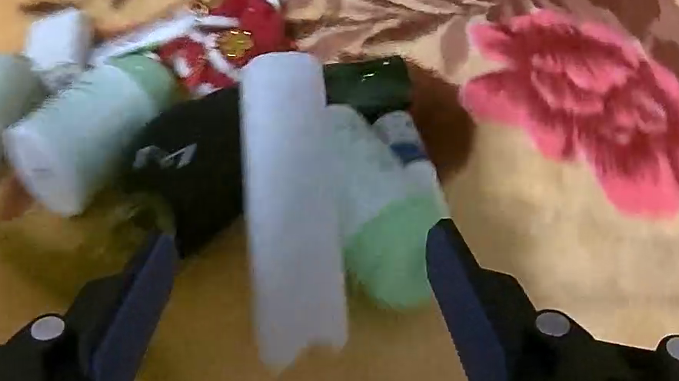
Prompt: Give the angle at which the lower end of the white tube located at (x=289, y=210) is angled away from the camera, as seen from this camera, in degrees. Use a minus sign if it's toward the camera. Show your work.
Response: Ends: lower (x=301, y=367); upper (x=278, y=52)
Axis, upper to lower (right, down, forward): x=0.11, y=0.95, z=-0.29
Result: -17

